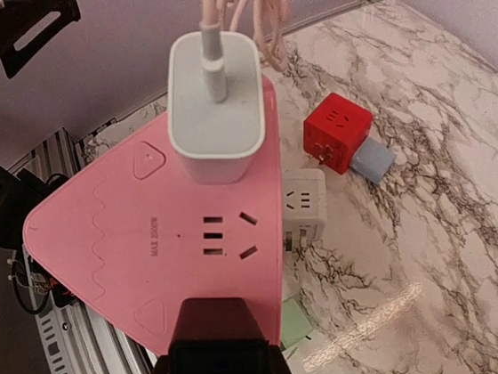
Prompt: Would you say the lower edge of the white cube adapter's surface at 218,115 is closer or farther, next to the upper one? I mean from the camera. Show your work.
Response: Normal (right, down, forward): (0.08, -0.14, -0.99)
Result: Closer

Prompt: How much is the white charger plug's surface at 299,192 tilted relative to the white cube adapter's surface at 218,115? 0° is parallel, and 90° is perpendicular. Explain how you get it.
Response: Normal (right, down, forward): (-0.12, -0.47, -0.87)
Other normal: (0.08, -0.14, -0.99)
Result: 24°

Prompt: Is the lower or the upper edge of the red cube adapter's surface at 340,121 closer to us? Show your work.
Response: Normal (right, down, forward): (-0.13, -0.47, -0.87)
Result: Lower

